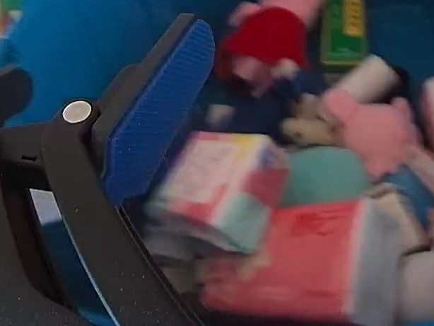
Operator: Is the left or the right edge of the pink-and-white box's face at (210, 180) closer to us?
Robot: the right edge
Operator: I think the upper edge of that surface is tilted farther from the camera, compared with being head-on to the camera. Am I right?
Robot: yes
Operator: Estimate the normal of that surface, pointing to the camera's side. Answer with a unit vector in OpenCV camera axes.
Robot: [-0.39, -0.57, -0.72]
